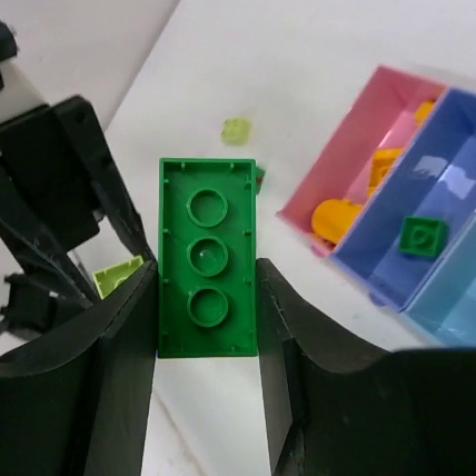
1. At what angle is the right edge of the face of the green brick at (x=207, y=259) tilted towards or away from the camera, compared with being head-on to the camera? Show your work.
Normal (right, down, forward): (0.07, -0.14, -0.99)
Result: 0°.
